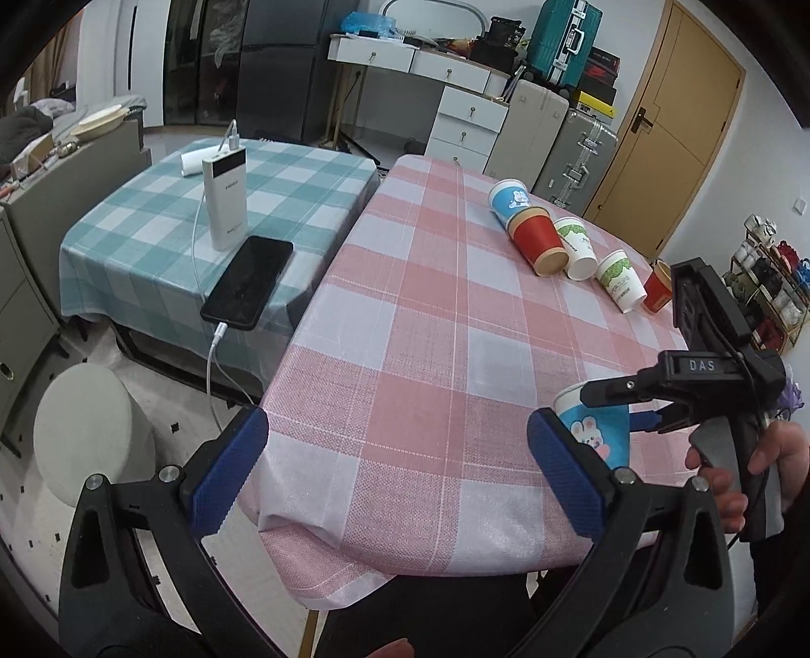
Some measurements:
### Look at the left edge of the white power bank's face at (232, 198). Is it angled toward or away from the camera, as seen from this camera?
Toward the camera.

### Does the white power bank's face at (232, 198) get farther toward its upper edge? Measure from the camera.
Nope.

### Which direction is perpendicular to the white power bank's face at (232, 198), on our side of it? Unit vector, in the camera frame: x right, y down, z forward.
[0.91, 0.40, -0.07]

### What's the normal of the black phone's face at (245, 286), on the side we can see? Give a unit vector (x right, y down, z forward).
[0.26, -0.60, -0.76]

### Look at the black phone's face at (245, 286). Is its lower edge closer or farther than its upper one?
Closer.

